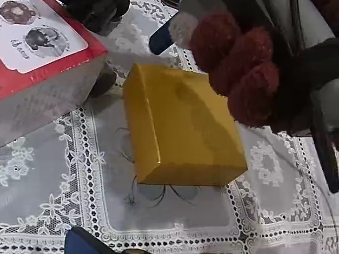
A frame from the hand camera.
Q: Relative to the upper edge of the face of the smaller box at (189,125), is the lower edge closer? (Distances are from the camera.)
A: yes
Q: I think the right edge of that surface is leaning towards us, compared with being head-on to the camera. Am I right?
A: no
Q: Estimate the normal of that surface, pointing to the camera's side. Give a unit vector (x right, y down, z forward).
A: (0.48, -0.48, -0.73)
